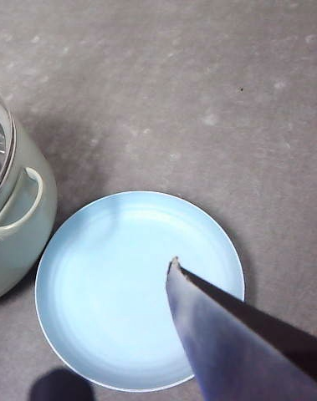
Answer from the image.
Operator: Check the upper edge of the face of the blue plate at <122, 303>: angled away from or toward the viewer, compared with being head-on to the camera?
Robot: away
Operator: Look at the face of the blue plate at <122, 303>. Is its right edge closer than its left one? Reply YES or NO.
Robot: YES
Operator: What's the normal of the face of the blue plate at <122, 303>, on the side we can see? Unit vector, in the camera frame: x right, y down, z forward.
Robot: [-0.14, -0.51, -0.85]
